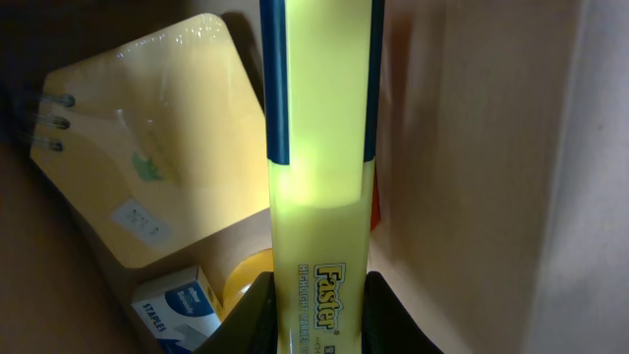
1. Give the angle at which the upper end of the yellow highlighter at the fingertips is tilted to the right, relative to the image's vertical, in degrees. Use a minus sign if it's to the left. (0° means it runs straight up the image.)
1
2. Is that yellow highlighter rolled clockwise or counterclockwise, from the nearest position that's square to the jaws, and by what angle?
0°
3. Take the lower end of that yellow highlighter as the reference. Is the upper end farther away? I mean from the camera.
no
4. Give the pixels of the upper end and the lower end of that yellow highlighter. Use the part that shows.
x=326, y=0 and x=322, y=353
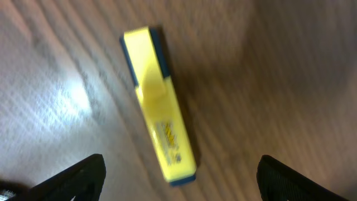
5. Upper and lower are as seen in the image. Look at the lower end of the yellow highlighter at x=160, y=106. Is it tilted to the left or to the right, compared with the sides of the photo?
to the right
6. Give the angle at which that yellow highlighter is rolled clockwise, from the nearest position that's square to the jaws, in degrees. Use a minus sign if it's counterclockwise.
-16
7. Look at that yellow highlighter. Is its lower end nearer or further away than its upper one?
further away
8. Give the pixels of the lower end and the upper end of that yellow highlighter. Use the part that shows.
x=184, y=184 and x=136, y=29
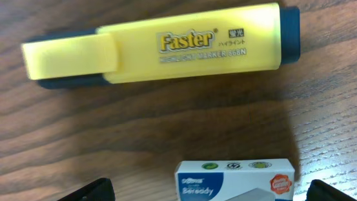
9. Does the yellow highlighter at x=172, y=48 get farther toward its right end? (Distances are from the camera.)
no
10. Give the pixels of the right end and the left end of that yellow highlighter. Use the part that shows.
x=300, y=31 and x=25, y=68
